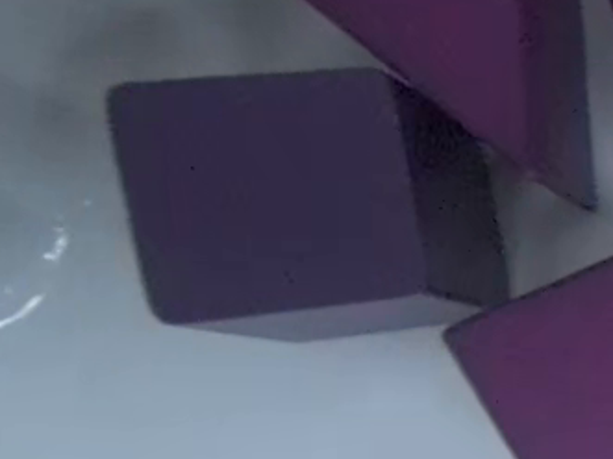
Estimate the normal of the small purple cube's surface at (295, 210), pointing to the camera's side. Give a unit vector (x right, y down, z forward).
[-0.43, -0.09, -0.90]
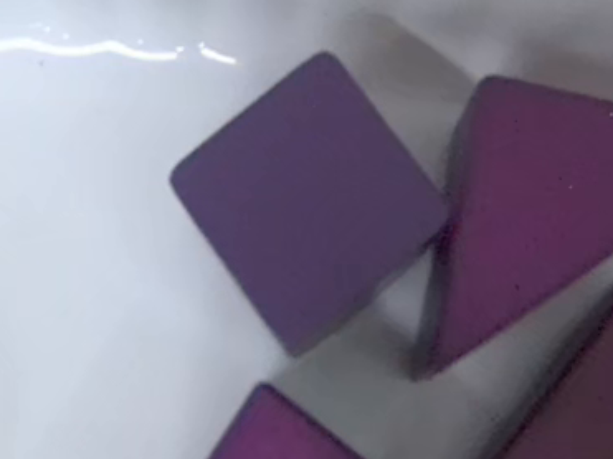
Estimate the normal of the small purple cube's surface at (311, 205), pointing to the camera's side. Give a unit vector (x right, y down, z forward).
[0.03, -0.10, -0.99]
